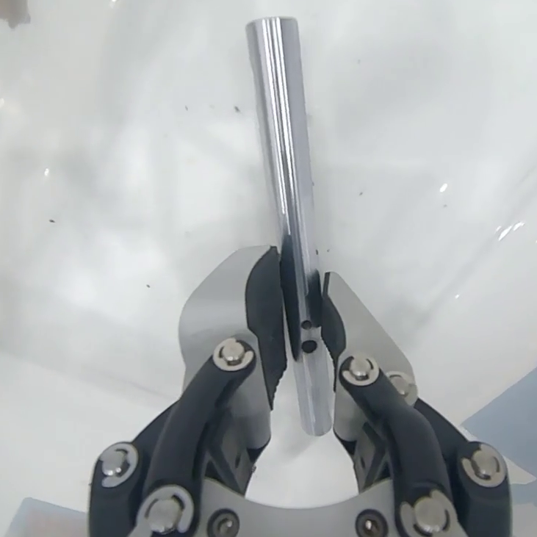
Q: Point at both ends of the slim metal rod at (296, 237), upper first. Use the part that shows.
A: (269, 17) and (319, 435)
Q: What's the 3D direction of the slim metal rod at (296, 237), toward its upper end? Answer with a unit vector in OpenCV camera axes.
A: [-0.14, -0.93, -0.33]
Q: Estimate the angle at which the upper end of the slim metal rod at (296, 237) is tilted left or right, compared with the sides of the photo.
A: left by 7 degrees
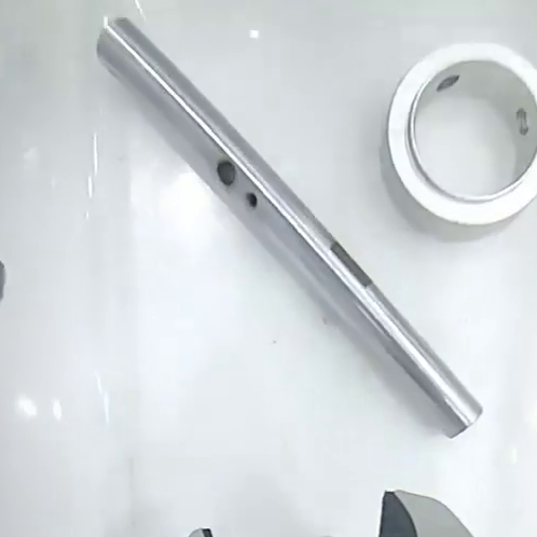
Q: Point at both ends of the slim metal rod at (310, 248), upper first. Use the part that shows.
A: (98, 29) and (471, 424)
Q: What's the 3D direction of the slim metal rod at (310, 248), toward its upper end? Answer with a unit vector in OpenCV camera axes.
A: [-0.70, -0.69, 0.17]
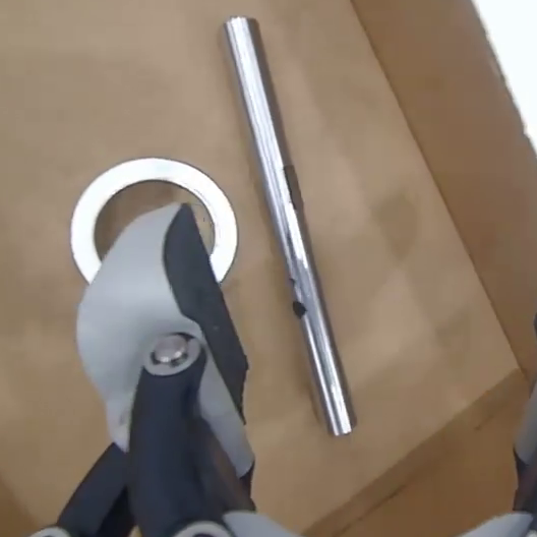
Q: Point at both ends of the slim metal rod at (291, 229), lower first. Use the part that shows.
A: (342, 435) and (240, 16)
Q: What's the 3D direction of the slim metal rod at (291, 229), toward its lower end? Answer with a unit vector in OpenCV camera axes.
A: [0.24, 0.96, 0.10]
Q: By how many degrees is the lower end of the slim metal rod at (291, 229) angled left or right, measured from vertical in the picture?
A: right by 14 degrees
